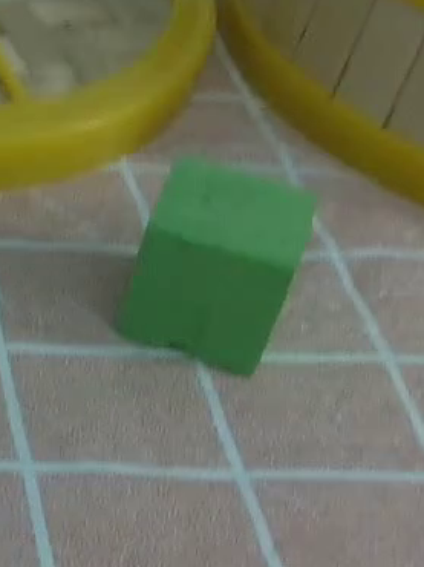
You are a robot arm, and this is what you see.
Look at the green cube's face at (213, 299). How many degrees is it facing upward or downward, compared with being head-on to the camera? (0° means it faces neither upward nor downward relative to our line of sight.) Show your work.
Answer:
Normal (right, down, forward): x=-0.15, y=0.53, z=-0.84
Result: 33 deg down
